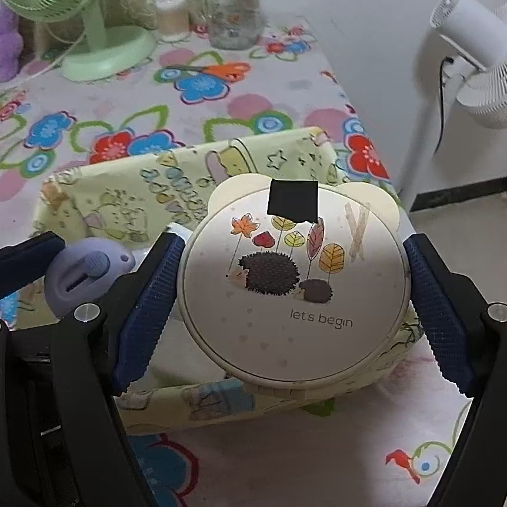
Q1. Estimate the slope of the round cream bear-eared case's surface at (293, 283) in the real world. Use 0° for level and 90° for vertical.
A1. 4 degrees

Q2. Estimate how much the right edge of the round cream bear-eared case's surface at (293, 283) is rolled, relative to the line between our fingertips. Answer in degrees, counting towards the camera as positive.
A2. 2

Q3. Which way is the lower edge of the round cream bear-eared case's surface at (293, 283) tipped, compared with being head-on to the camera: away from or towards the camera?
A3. towards the camera

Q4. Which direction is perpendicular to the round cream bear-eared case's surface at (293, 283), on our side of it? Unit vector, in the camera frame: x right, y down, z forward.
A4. x=-0.12, y=-0.48, z=-0.87

